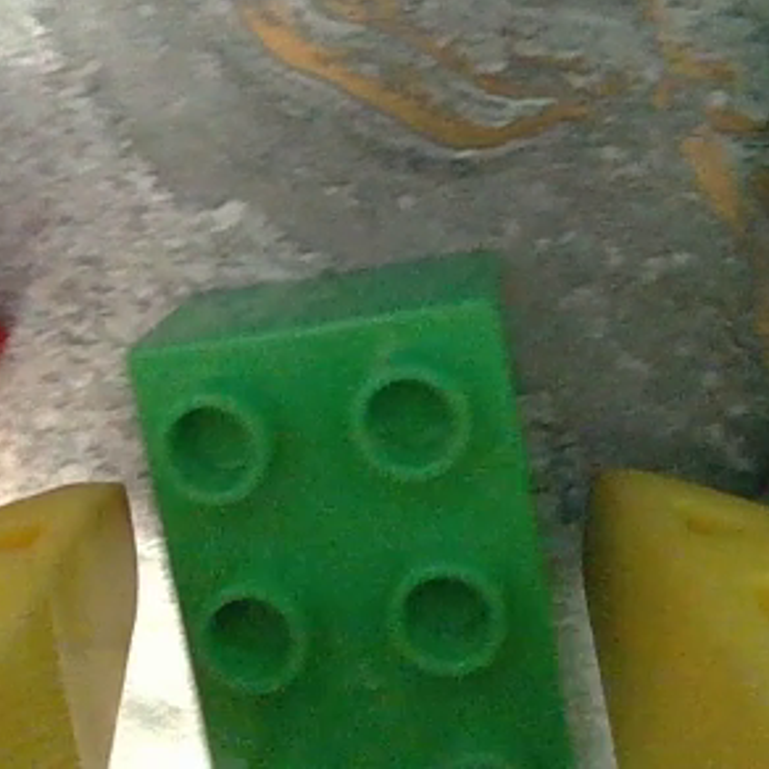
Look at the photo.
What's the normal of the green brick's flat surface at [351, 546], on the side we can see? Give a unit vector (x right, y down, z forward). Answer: (-0.09, 0.30, -0.95)
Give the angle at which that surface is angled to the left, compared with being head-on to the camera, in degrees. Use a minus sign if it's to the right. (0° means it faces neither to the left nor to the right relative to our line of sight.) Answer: 8
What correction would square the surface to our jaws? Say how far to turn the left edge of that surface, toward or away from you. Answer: turn it 7 degrees toward me
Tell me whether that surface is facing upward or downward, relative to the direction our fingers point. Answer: upward
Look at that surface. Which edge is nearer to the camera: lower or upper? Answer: the upper edge
